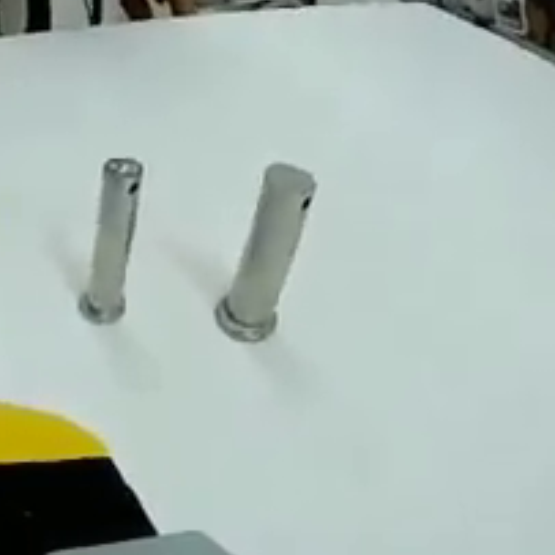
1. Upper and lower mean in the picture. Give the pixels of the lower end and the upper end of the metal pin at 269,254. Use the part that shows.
238,340 and 293,166
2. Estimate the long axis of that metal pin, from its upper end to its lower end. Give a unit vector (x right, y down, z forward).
[-0.28, 0.78, 0.56]
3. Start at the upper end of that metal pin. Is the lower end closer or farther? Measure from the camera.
Farther
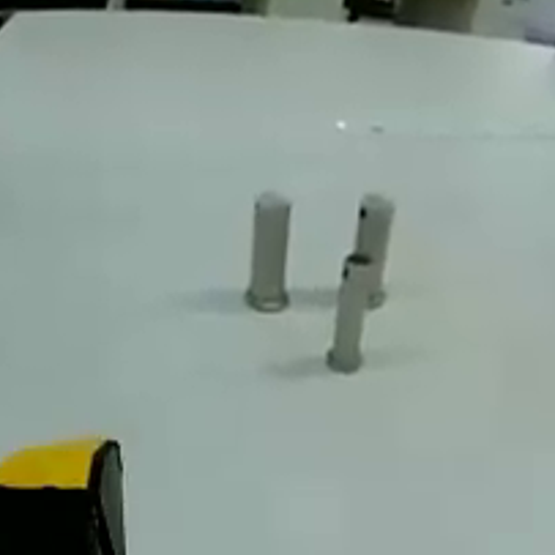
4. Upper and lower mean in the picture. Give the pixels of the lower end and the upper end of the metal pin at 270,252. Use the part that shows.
267,310 and 274,193
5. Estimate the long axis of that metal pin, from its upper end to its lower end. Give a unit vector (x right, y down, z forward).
[-0.06, 0.84, 0.54]
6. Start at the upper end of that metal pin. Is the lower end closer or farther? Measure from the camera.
Farther
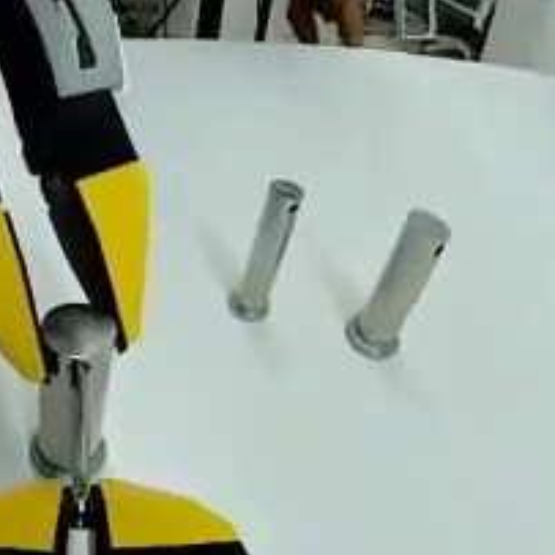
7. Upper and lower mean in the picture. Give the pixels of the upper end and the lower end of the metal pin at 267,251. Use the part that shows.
289,181 and 243,320
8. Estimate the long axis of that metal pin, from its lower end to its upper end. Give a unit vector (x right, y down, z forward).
[0.28, -0.74, -0.61]
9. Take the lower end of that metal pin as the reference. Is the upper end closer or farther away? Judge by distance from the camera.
Closer
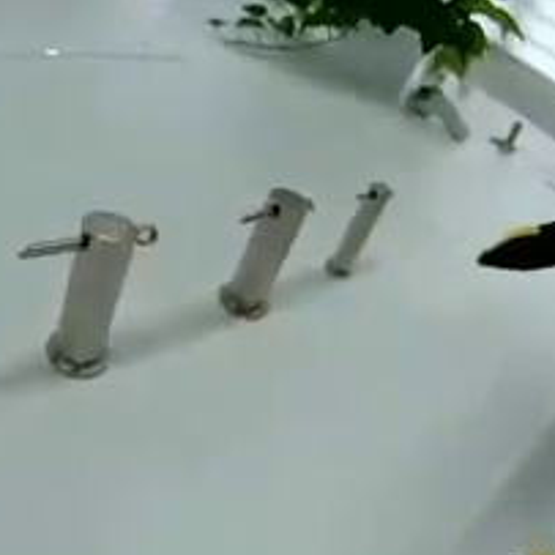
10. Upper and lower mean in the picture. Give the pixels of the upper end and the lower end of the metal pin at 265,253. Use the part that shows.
292,190 and 237,316
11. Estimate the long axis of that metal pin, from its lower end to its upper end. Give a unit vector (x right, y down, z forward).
[0.36, -0.77, -0.52]
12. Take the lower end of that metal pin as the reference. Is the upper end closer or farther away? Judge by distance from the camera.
Closer
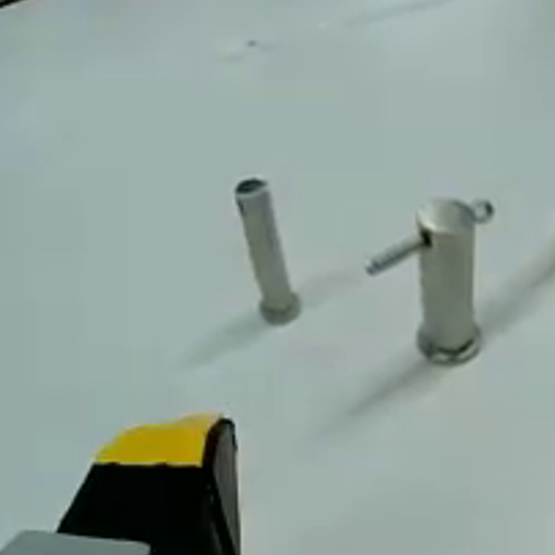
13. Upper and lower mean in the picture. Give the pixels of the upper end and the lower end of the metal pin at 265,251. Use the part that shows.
249,178 and 284,322
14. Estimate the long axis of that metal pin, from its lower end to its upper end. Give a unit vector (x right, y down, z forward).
[-0.18, -0.73, -0.66]
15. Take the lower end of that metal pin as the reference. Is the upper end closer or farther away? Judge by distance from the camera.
Closer
